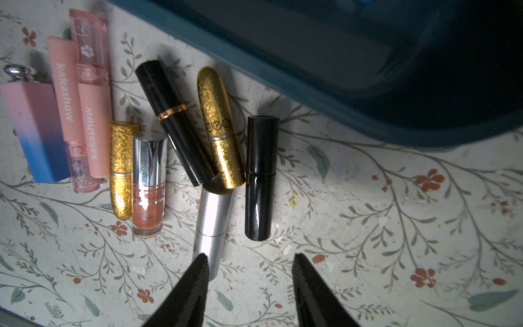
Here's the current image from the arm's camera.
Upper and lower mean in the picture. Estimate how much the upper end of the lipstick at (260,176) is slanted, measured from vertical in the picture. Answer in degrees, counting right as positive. 1
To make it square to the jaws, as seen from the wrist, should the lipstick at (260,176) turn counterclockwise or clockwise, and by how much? 0°.
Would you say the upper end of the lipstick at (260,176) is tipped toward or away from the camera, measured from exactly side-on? Toward the camera.
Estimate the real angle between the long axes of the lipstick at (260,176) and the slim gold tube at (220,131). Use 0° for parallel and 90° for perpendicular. 13°.
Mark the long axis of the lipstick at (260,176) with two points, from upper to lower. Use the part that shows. (260,115) and (259,240)
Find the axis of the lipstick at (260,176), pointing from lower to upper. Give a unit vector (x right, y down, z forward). (0.02, -0.96, -0.29)
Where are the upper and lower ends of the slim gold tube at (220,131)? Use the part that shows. (204,67) and (233,188)
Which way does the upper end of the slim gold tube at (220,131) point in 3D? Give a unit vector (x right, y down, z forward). (-0.20, -0.94, -0.27)
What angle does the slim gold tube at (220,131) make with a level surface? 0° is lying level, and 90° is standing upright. 1°.
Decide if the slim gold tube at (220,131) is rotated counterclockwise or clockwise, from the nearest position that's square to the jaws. Counterclockwise.
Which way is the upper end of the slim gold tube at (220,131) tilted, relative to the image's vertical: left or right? Left.
